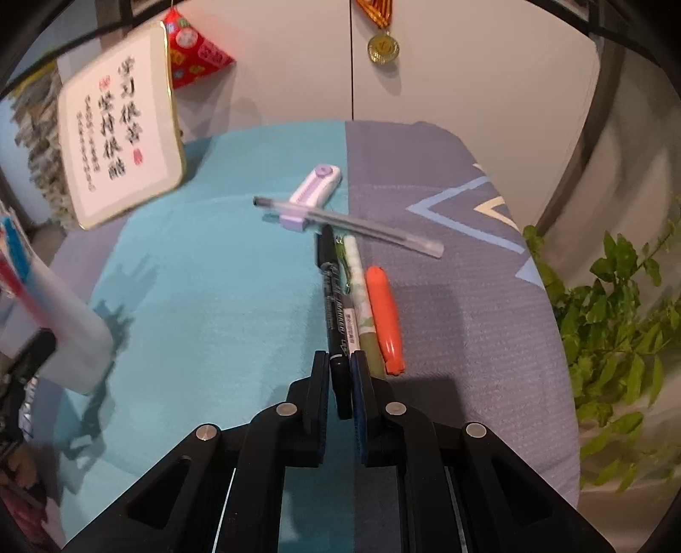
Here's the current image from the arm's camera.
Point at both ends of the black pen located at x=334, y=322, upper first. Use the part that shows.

x=324, y=224 and x=346, y=419

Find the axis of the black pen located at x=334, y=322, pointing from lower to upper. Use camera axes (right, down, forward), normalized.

[-0.11, -0.73, 0.68]

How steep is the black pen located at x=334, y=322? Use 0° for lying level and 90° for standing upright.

7°

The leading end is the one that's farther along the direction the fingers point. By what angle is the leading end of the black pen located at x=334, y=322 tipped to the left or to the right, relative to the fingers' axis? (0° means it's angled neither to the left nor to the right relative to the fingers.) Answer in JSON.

{"direction": "left", "degrees": 7}

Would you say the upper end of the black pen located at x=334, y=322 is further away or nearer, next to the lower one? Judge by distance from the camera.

Further away

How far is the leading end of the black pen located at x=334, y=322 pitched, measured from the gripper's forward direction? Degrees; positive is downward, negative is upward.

-35

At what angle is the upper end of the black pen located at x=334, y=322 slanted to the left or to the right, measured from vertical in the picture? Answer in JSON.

{"direction": "left", "degrees": 6}

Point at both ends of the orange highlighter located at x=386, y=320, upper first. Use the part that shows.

x=374, y=265 and x=396, y=374

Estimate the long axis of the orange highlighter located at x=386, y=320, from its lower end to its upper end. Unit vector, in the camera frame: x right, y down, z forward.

[-0.11, -0.82, 0.56]

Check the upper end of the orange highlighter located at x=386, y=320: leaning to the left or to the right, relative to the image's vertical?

Left

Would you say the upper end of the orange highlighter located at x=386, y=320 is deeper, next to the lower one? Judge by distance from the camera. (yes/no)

Yes

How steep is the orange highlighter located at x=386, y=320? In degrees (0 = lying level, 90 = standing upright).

2°

